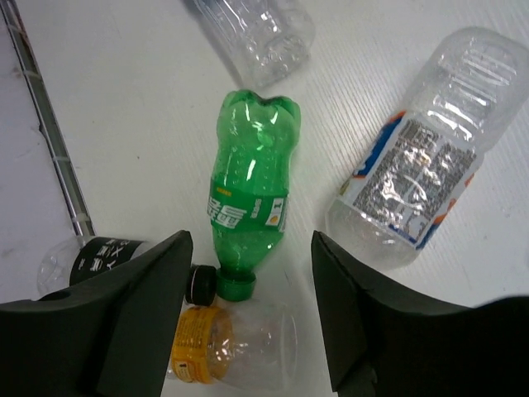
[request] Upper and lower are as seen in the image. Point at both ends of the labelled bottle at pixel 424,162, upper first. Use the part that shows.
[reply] 508,37 and 359,260
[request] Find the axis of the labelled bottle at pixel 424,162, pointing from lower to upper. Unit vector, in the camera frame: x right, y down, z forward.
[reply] (0.54, -0.84, -0.03)
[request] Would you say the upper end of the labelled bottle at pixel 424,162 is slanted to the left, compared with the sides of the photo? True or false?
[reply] false
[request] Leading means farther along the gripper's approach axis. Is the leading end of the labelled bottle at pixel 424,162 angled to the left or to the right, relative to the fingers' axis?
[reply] right
